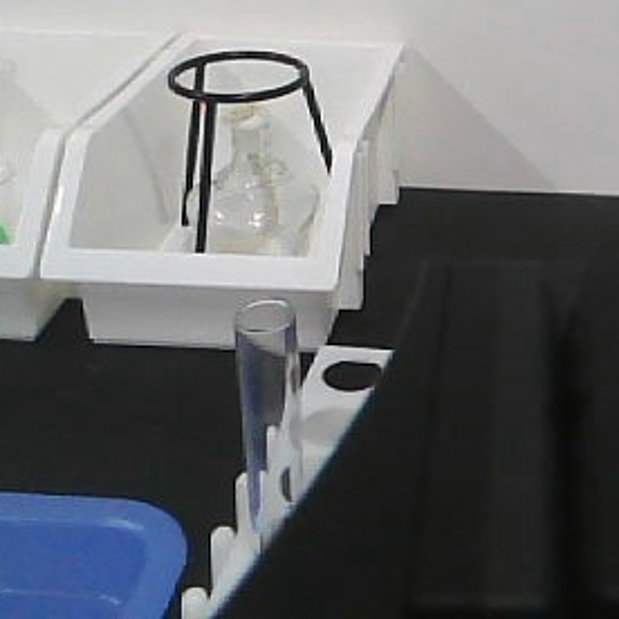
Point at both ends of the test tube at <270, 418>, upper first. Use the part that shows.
<265, 300> and <274, 544>

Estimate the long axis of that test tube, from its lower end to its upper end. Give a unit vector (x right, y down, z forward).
[-0.03, -0.72, -0.70]

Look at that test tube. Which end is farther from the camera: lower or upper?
the lower end

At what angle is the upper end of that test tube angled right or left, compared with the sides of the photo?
2° left

